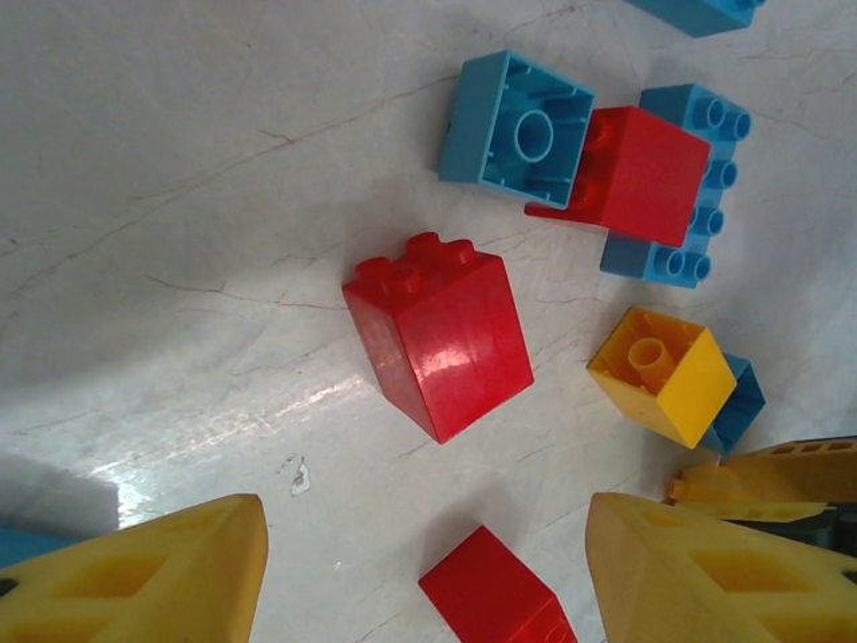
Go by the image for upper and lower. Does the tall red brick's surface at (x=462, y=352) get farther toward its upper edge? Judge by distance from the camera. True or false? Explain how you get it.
Normal (right, down, forward): [0.50, 0.25, -0.83]
Result: False
